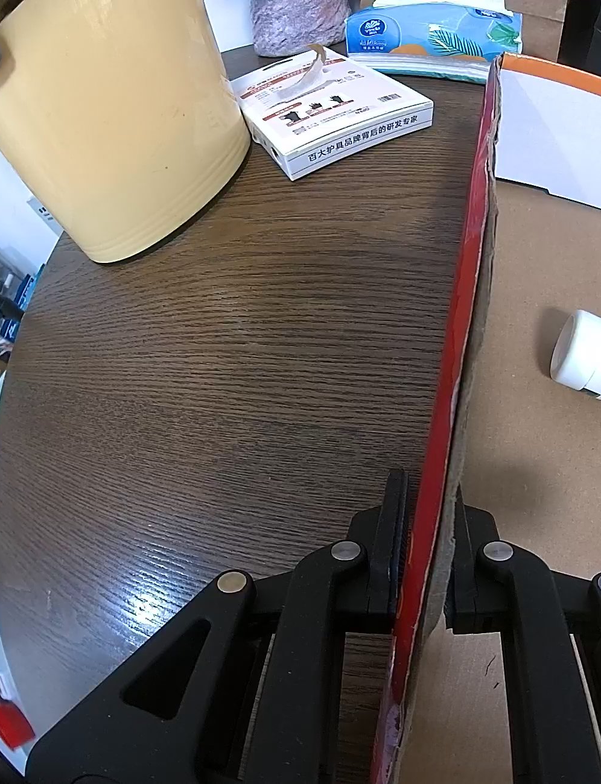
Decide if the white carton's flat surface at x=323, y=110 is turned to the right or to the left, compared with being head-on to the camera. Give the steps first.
Normal (right, down, forward): x=-0.27, y=-0.27, z=-0.92
Result: left
